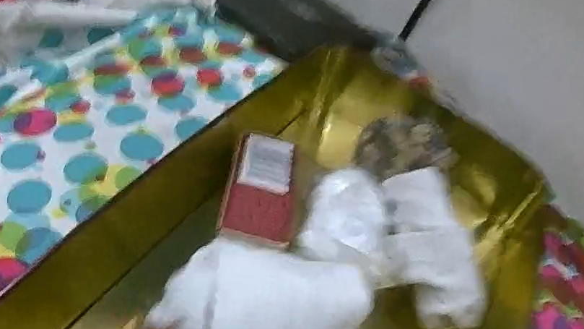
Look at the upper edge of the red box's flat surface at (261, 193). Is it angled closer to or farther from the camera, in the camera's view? Farther.
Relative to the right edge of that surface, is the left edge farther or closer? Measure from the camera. Closer.
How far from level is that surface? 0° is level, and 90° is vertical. 4 deg.
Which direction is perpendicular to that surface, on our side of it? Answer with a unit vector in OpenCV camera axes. (0.28, -0.70, -0.66)
